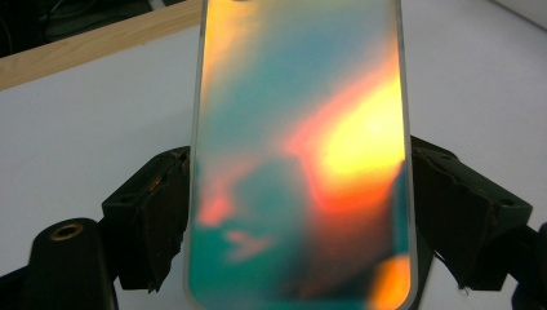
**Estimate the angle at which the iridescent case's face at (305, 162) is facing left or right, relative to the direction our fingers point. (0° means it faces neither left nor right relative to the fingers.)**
right by 1°

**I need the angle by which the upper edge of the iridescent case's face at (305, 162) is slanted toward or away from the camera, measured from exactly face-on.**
away from the camera by 4°

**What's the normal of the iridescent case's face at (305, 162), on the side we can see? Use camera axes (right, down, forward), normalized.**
x=0.02, y=-0.09, z=-1.00

